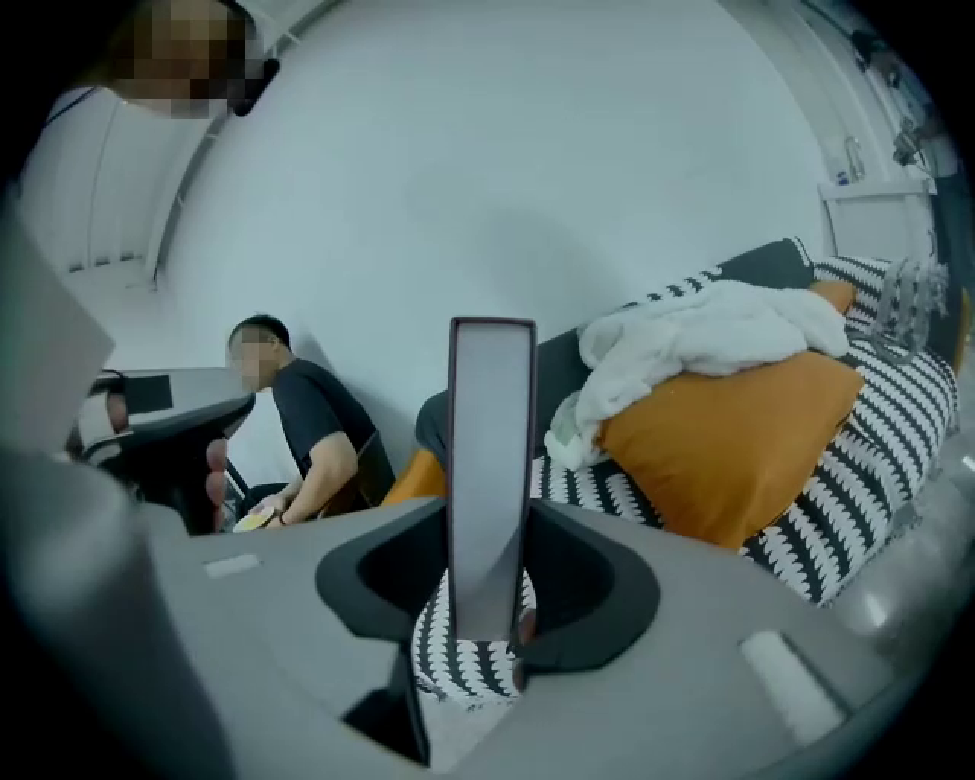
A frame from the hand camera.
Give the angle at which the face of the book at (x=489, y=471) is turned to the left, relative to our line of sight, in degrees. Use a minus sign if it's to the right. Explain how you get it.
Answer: Normal (right, down, forward): x=0.02, y=0.02, z=-1.00
Result: -2
